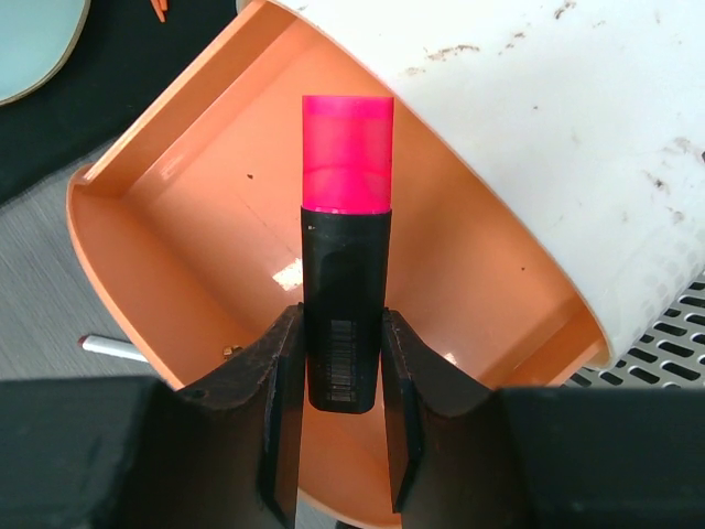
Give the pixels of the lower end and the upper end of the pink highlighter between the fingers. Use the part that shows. (335, 412) and (354, 95)
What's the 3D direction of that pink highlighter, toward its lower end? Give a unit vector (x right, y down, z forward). (-0.06, 0.92, 0.38)
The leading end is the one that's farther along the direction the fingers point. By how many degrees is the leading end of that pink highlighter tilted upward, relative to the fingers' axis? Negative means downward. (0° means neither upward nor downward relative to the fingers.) 62
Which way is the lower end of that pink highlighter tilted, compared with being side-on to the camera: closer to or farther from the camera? Farther from the camera.
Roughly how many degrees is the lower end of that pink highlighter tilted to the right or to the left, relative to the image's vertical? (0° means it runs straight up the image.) To the left by 3 degrees.
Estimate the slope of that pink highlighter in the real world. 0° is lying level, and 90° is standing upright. 16 degrees.
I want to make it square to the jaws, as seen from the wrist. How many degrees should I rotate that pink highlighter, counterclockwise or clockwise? Turn it counterclockwise by 4 degrees.
